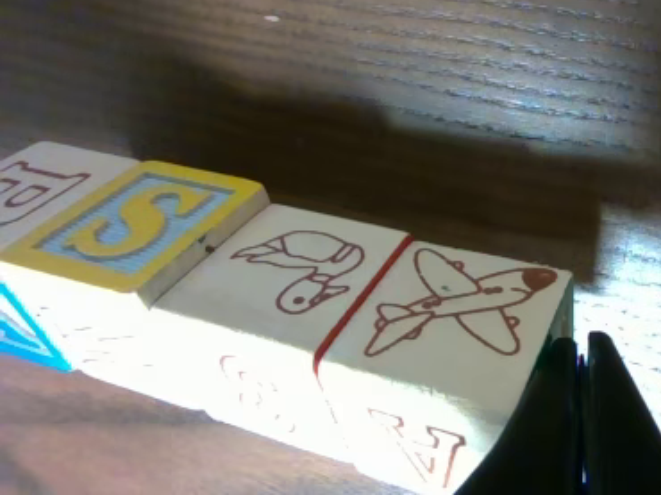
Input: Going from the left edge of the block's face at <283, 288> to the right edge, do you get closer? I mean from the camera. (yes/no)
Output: Yes
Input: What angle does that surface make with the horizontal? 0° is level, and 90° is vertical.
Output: 69°
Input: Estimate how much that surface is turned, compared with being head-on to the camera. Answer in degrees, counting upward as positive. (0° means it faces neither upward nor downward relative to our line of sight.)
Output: 45
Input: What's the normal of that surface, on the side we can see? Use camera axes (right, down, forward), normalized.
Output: x=-0.24, y=-0.72, z=-0.65
